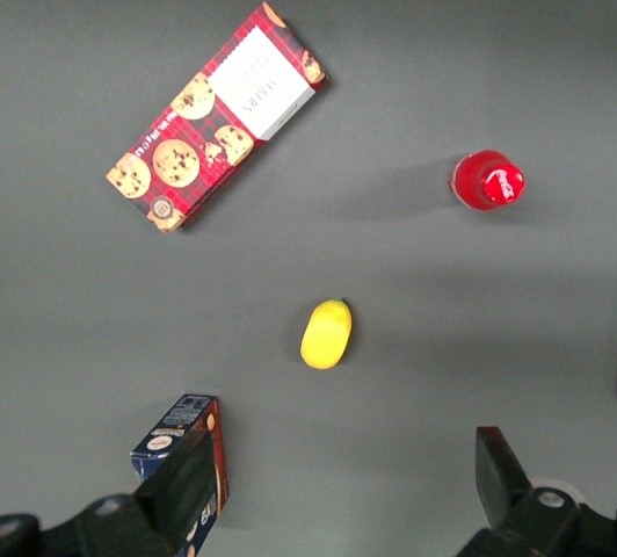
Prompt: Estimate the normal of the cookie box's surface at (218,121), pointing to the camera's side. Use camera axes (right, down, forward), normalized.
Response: x=-0.17, y=0.25, z=-0.95

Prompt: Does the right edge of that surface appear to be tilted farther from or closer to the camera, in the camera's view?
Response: Closer

